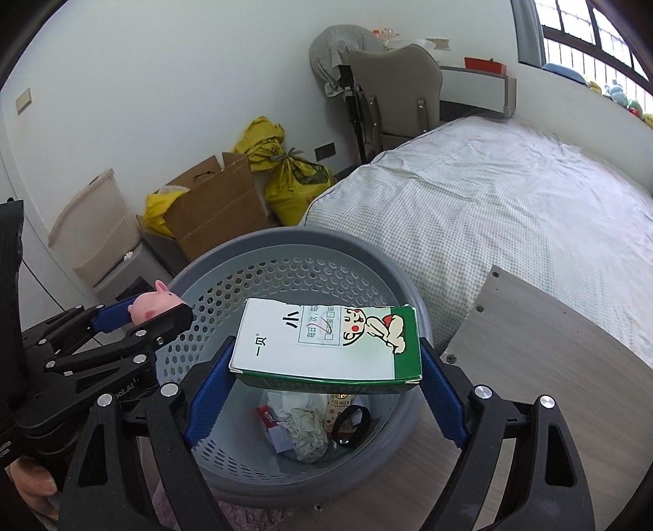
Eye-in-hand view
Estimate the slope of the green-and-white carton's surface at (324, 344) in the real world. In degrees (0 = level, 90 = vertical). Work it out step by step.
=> Normal (right, down, forward): [-0.03, -0.66, -0.75]
Up: [-0.18, -0.69, -0.71]
Result: 9°
